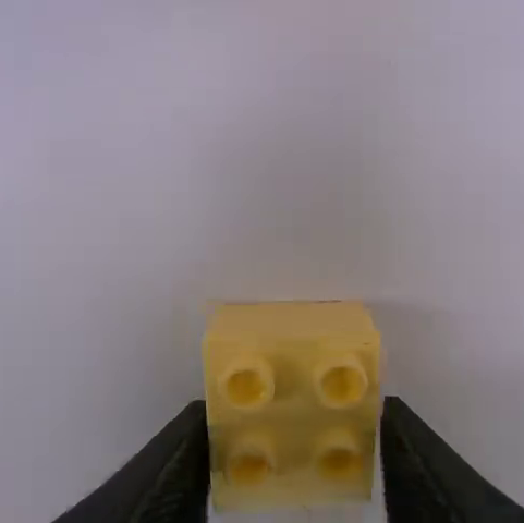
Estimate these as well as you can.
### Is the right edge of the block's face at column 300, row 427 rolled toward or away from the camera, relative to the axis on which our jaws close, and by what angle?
2 deg away from the camera

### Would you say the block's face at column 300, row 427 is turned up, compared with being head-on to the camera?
No

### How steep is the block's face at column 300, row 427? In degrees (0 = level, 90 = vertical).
0 deg

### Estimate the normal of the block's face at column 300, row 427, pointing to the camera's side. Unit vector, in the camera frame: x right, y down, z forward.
x=-0.04, y=0.22, z=-0.97

